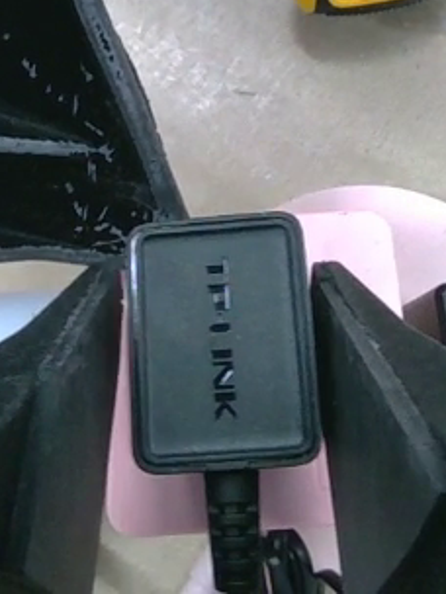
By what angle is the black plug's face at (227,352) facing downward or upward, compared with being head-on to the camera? up by 7°
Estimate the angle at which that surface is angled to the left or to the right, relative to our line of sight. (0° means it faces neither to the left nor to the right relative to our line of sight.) left by 3°
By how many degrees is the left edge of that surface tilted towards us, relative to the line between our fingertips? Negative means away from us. -4
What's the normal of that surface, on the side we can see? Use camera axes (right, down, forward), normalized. x=-0.07, y=-0.19, z=-0.98
